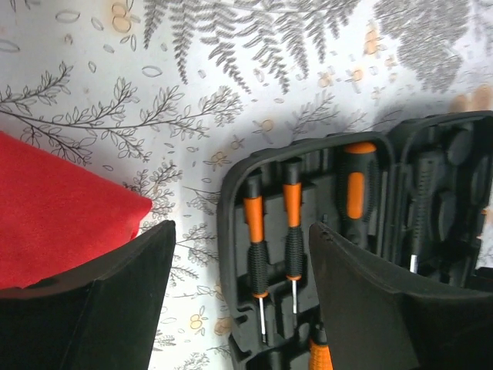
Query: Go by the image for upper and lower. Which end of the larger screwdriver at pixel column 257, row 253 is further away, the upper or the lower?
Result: lower
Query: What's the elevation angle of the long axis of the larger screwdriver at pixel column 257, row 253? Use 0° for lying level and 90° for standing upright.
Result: 1°
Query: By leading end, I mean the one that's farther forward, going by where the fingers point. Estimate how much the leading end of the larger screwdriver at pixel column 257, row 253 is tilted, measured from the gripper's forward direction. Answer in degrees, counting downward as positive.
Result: -60
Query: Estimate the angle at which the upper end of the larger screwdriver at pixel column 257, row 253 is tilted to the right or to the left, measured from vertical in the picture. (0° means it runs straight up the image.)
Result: left by 4°
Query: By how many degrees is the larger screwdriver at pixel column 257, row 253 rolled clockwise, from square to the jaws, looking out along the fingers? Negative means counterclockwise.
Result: -5
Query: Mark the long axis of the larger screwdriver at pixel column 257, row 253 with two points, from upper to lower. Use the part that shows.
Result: column 251, row 173 and column 264, row 342
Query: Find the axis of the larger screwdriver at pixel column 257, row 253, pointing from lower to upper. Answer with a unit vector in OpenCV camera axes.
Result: (-0.08, -0.94, -0.34)
